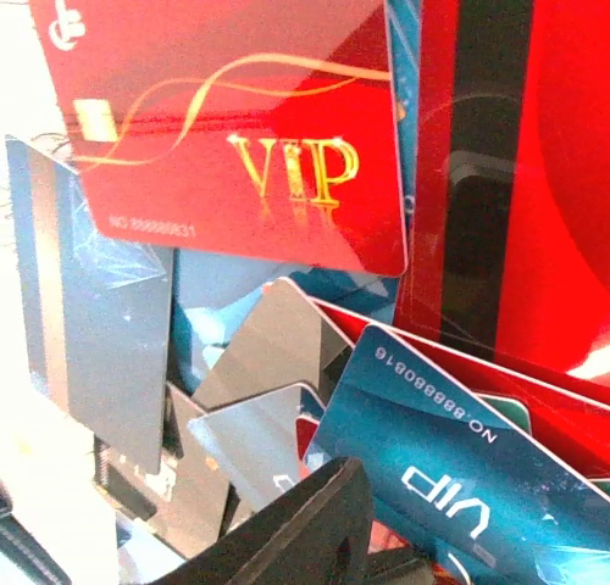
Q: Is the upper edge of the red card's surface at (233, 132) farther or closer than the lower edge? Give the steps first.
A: Normal (right, down, forward): x=-0.64, y=0.33, z=-0.69
Result: Closer
